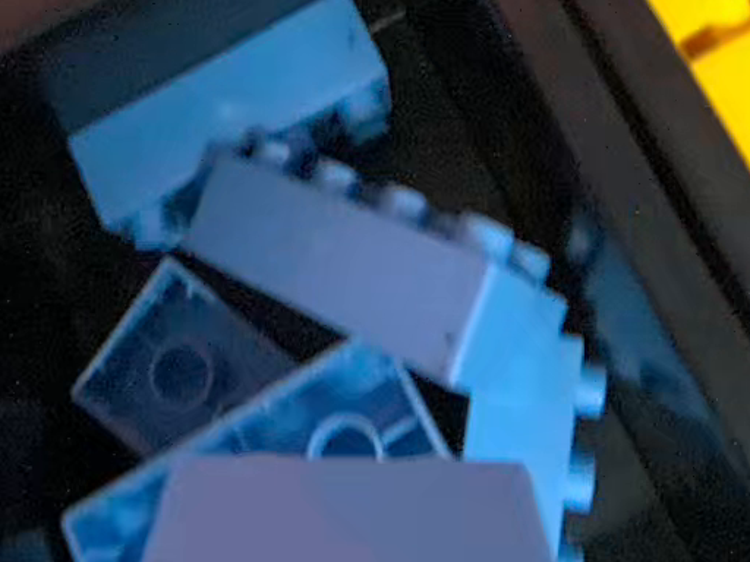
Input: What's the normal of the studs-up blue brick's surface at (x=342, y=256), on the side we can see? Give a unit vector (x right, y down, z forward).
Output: (-0.54, -0.15, -0.83)
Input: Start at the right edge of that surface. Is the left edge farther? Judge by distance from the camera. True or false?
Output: true
